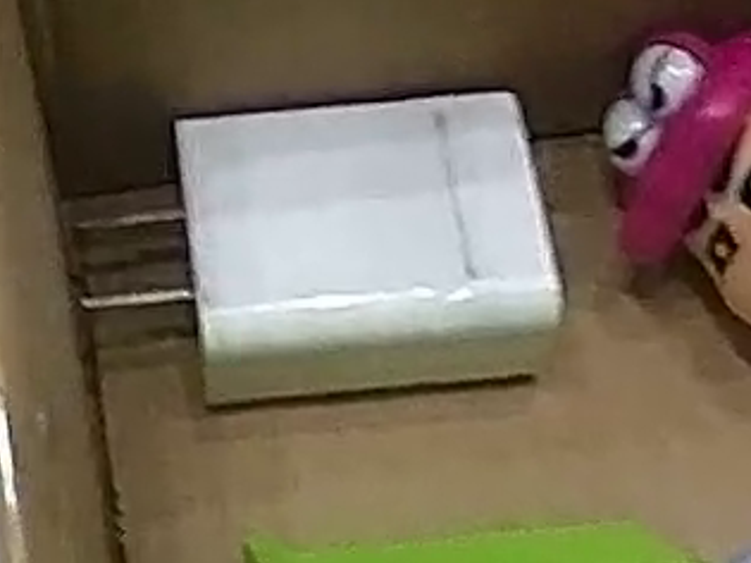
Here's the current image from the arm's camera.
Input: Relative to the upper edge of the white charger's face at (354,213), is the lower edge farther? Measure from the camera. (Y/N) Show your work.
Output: Normal (right, down, forward): (0.04, -0.43, -0.90)
Result: N
